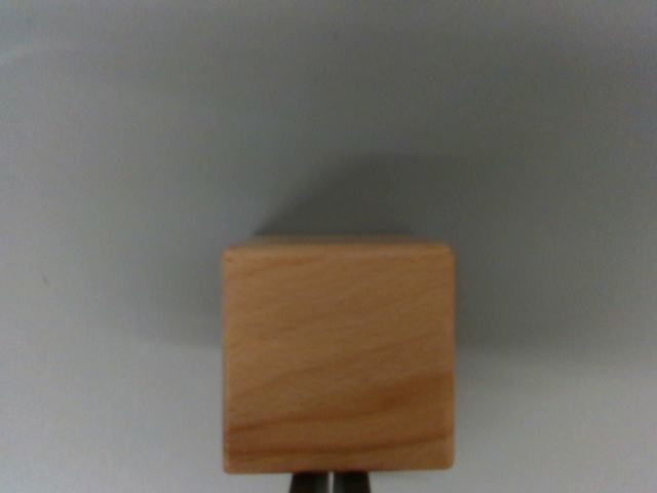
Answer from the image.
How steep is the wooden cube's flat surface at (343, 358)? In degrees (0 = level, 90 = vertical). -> 2 deg
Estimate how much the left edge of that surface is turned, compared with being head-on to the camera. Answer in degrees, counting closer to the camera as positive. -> 1
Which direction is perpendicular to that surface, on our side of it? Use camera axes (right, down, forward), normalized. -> (0.00, 0.03, -1.00)
